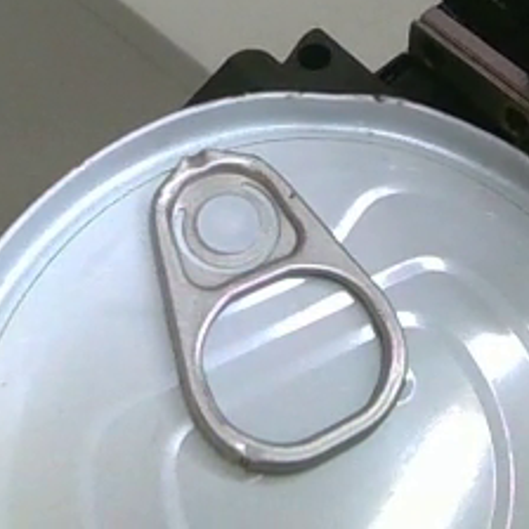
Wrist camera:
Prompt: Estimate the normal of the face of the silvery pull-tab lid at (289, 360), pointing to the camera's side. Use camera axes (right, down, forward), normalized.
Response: x=0.10, y=-0.29, z=-0.95

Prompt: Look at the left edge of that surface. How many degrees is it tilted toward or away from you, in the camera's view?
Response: toward by 7°

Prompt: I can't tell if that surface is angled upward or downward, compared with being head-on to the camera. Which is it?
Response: up

